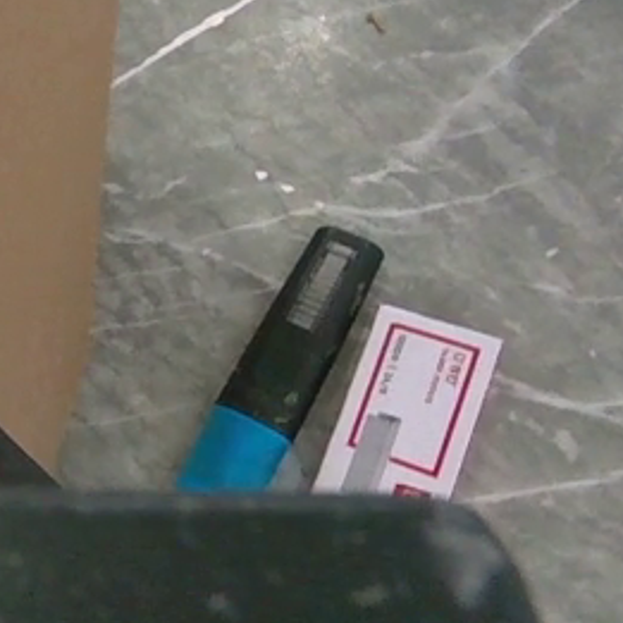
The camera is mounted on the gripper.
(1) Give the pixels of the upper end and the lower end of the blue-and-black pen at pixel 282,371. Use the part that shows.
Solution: 354,234 and 210,506
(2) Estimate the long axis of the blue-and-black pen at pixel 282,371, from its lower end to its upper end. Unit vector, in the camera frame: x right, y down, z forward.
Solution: [0.43, -0.84, 0.34]
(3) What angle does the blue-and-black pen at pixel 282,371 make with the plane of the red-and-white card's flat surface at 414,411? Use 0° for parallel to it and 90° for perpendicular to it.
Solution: 3°
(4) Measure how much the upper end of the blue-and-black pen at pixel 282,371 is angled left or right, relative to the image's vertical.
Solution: right by 28°
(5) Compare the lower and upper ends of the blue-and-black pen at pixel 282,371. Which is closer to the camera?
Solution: lower
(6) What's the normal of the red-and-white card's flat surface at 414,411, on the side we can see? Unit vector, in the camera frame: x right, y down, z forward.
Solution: [-0.04, -0.34, -0.94]
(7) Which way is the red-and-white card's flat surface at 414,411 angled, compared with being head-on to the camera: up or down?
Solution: up
